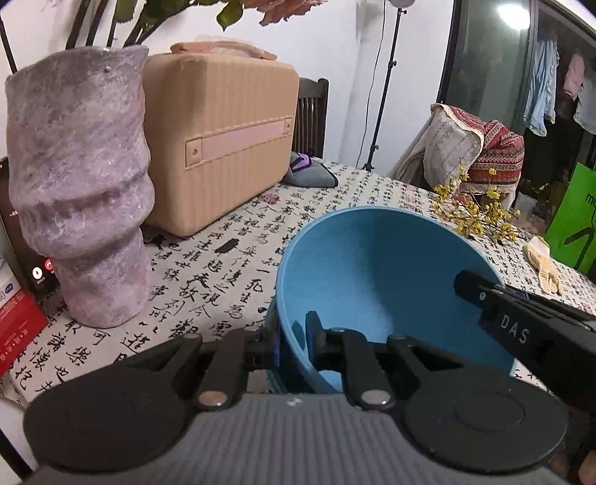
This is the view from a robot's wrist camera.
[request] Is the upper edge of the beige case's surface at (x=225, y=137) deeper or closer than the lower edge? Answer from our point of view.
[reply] Closer.
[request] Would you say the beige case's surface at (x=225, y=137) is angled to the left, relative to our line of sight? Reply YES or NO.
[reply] NO
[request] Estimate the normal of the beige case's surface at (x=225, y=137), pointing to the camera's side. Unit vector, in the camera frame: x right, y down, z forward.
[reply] (0.89, 0.34, -0.30)
